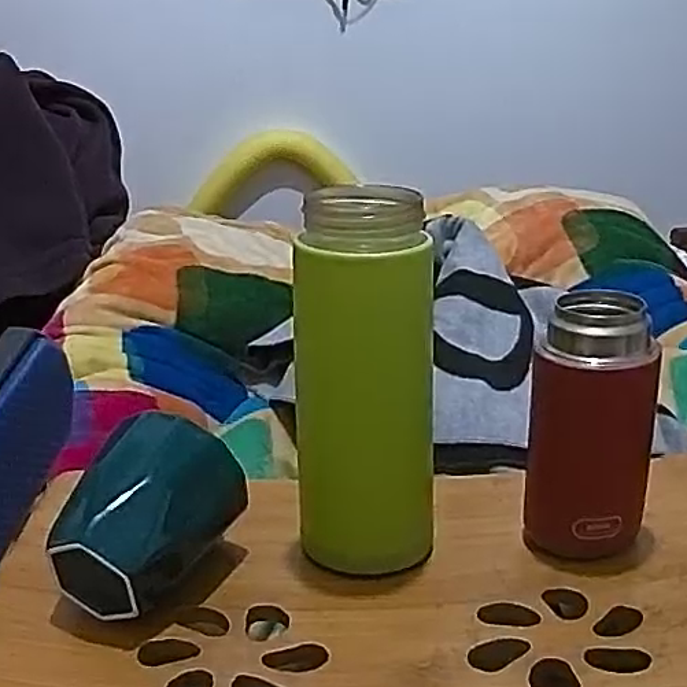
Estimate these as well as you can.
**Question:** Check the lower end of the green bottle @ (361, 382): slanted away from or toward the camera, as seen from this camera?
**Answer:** Away

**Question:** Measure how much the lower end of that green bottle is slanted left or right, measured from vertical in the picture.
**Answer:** Right by 1 deg

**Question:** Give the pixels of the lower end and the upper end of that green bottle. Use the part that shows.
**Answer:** (367, 575) and (358, 187)

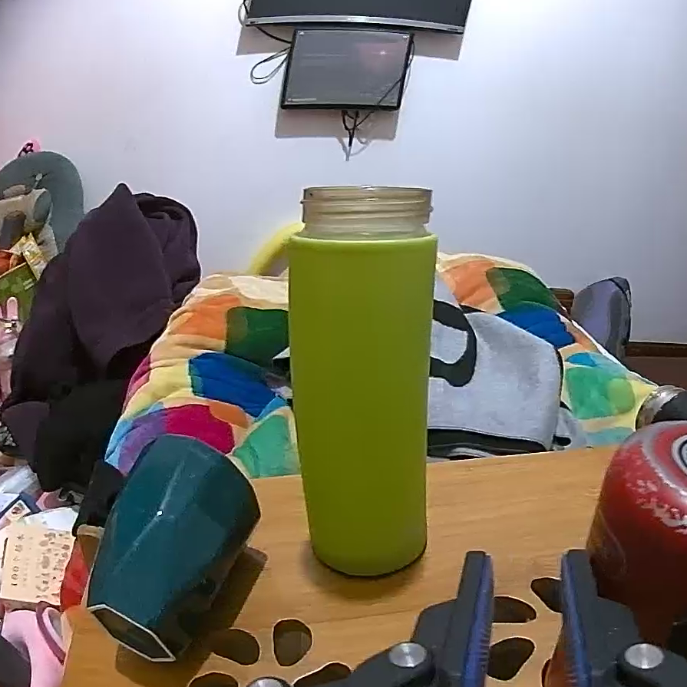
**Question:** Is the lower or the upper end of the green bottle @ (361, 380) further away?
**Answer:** Lower

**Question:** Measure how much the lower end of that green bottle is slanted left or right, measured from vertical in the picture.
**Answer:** 0 deg

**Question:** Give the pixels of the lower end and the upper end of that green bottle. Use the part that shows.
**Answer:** (371, 575) and (371, 186)

